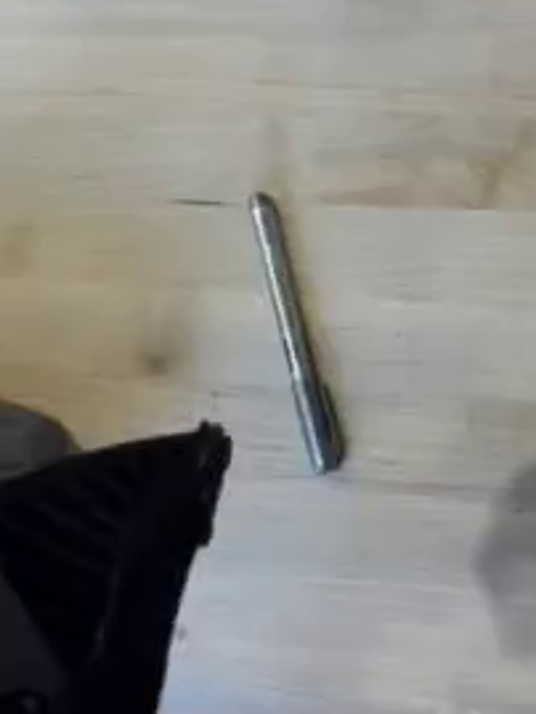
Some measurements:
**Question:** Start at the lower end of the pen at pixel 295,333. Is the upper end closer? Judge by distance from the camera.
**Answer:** No.

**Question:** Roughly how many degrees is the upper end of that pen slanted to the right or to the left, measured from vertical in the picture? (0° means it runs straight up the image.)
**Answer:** Left by 15°.

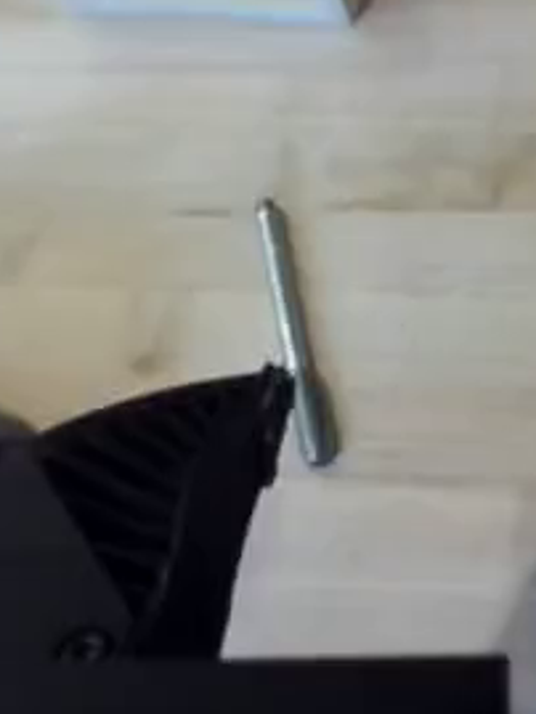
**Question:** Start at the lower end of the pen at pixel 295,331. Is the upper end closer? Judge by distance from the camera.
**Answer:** No.

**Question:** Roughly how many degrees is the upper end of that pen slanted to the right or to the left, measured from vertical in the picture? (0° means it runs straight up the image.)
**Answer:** Left by 13°.

